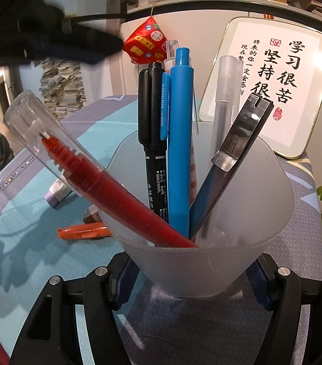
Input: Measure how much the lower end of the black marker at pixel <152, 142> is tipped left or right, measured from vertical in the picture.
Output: 6° right.
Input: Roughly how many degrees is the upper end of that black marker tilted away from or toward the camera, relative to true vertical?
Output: 26° away from the camera.
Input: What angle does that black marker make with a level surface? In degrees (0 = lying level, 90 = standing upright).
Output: 64°.
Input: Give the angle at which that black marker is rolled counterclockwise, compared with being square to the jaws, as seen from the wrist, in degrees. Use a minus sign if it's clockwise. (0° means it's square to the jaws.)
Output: 4
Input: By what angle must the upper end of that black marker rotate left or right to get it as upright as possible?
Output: Turn it 2° left.
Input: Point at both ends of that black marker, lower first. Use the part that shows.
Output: <162, 222> and <147, 62>
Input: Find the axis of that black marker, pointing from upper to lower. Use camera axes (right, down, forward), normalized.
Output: (0.12, 0.95, 0.29)
